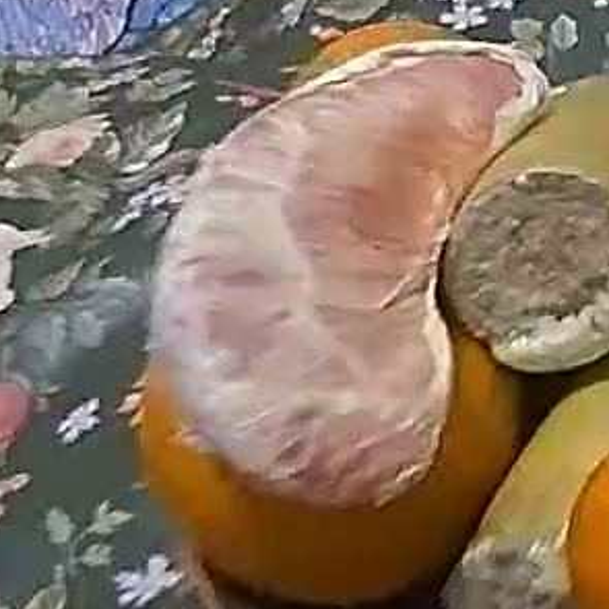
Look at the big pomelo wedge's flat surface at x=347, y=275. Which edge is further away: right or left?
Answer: The right edge.
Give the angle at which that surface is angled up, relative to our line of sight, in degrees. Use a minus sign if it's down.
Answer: 37
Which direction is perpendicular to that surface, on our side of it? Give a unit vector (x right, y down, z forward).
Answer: [0.29, -0.55, -0.78]
